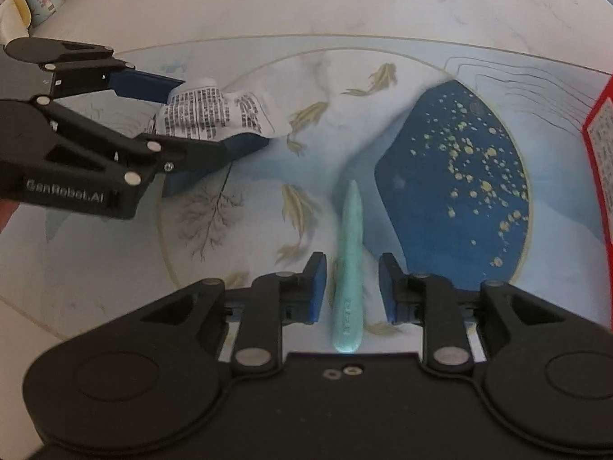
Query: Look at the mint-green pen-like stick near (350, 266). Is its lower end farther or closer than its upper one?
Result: Closer.
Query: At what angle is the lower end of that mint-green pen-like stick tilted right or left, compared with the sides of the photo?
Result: Left by 2°.
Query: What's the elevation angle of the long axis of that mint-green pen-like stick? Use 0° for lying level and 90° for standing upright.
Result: 3°.
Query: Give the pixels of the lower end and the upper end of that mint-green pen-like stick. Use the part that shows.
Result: (346, 353) and (353, 179)
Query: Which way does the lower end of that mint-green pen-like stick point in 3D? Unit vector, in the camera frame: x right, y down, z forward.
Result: (-0.10, 0.89, -0.44)
